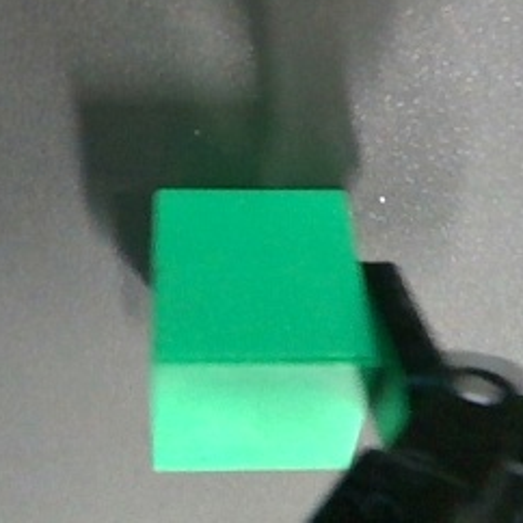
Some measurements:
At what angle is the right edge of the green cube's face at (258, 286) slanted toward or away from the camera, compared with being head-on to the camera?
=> 6 degrees away
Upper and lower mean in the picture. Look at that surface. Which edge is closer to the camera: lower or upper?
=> lower
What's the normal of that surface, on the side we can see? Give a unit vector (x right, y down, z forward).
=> [0.09, -0.56, -0.82]
